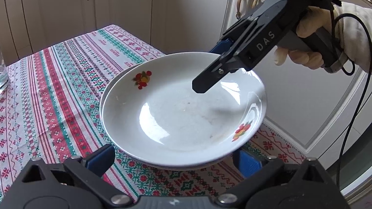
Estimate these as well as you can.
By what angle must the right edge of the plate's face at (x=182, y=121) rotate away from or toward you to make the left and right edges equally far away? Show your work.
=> Normal (right, down, forward): (-0.08, -0.74, -0.66)
Result: Turn it away from me by 7 degrees
